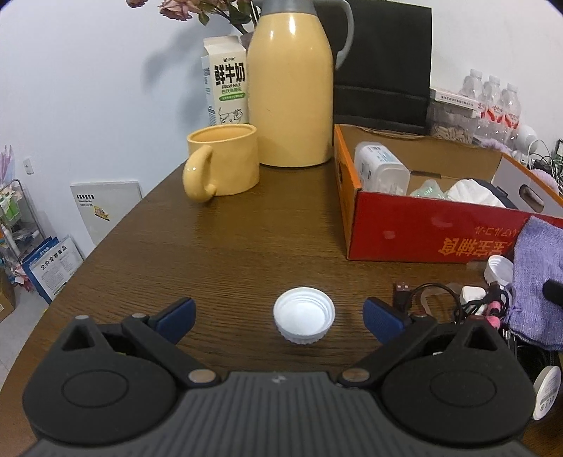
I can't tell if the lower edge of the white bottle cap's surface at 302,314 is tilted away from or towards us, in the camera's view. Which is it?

Towards.

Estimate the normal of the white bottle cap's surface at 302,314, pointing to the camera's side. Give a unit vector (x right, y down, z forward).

[-0.02, -0.77, -0.64]

